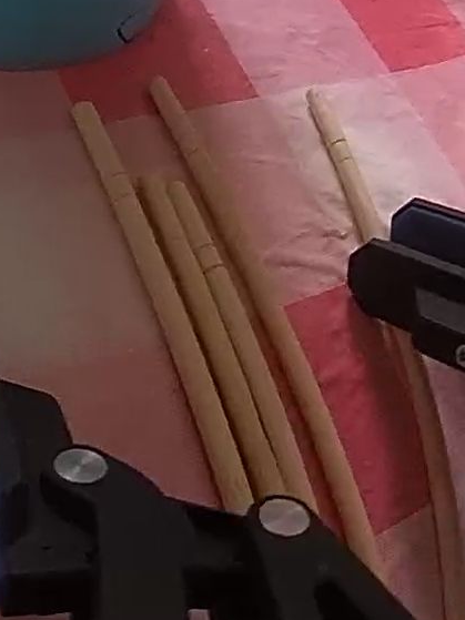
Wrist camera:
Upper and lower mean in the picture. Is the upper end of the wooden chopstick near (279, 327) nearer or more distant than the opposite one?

more distant

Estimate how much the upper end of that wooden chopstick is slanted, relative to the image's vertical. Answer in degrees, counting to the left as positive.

24

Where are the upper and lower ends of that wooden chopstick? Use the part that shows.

(152, 81) and (371, 581)

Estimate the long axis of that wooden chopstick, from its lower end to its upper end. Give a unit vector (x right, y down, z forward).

[-0.42, -0.87, 0.24]

